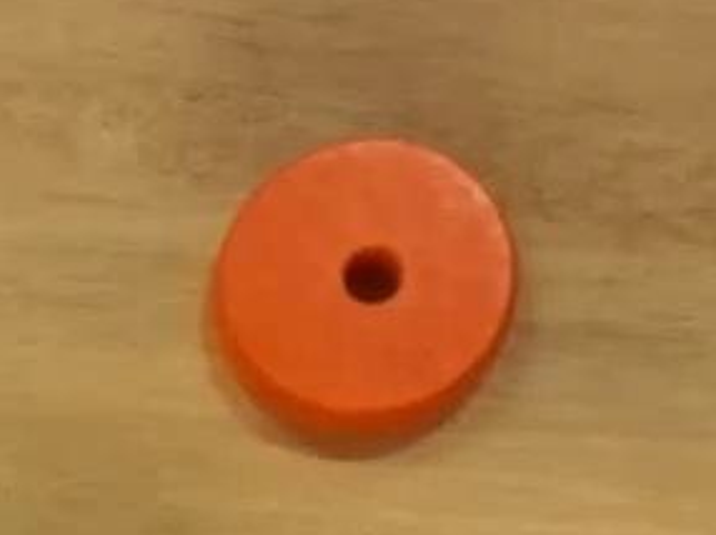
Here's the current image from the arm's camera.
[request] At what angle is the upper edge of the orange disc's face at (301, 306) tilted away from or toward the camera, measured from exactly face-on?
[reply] 15 deg away
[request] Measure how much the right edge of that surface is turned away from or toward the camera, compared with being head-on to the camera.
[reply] 4 deg away
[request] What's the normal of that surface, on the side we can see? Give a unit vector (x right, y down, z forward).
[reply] (0.09, -0.28, -0.96)
